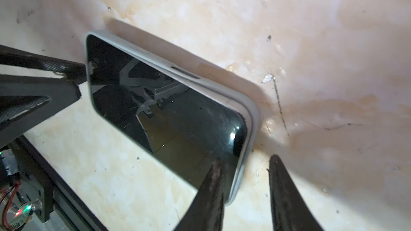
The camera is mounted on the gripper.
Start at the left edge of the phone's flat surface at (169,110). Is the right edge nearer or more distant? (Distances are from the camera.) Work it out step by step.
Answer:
Normal (right, down, forward): [-0.57, 0.39, -0.72]
Result: Nearer
